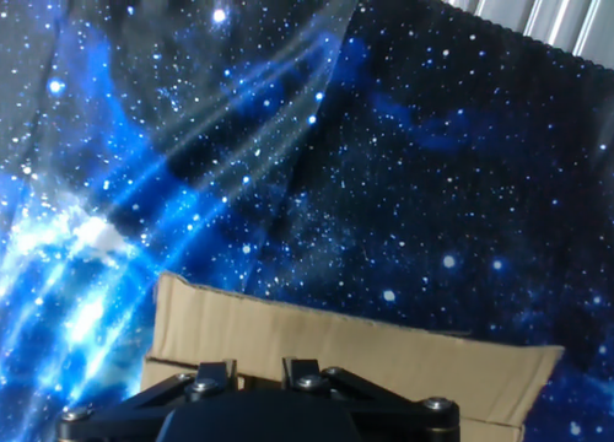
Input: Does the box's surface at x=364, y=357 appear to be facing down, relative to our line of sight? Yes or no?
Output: yes
